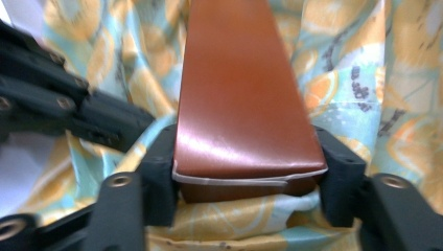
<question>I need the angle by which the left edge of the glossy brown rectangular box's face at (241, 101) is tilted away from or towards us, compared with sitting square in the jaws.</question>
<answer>0 degrees</answer>
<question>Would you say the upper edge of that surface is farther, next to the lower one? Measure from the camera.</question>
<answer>Yes</answer>
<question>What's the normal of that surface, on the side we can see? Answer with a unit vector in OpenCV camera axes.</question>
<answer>(0.01, -0.59, -0.81)</answer>
